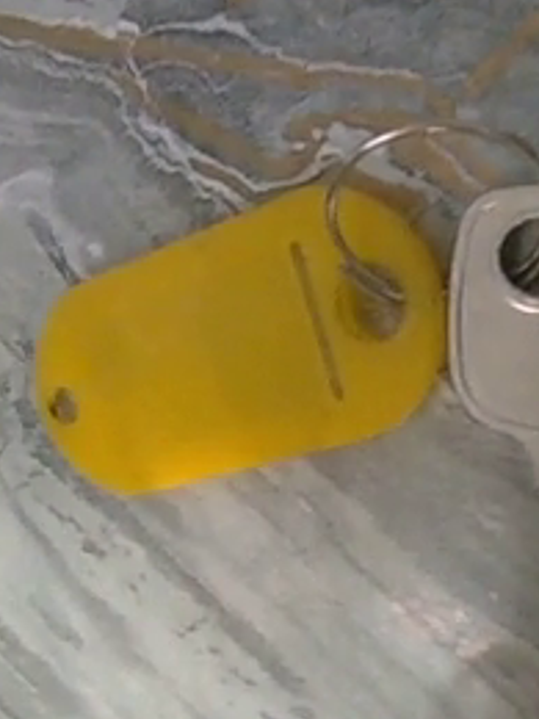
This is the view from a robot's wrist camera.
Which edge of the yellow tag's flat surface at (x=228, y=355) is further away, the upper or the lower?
The lower edge

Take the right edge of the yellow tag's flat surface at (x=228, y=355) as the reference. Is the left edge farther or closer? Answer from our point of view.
Farther

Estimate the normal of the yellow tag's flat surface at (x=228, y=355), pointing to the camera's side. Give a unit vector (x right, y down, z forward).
[-0.53, 0.15, -0.83]

